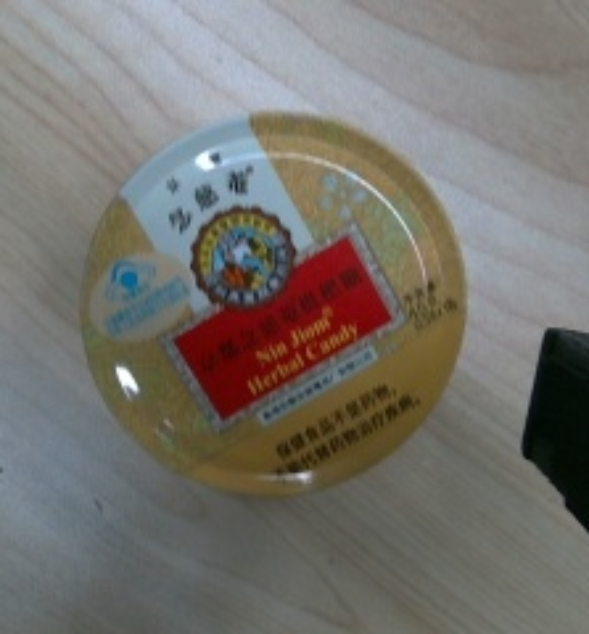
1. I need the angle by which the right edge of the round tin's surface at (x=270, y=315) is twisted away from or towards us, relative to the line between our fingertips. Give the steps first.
Normal (right, down, forward): x=0.19, y=0.17, z=-0.97
Line between the fingertips: x=0.99, y=0.01, z=0.16
Result: away by 2 deg
